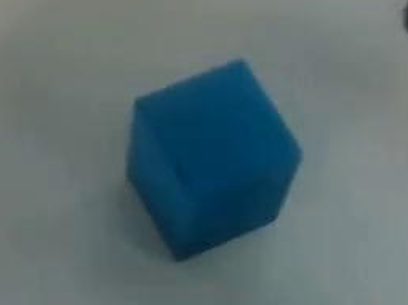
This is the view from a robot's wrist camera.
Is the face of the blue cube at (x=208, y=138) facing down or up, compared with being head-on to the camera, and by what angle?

36 degrees up

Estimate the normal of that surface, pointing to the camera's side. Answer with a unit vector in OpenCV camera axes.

x=0.10, y=-0.58, z=-0.81

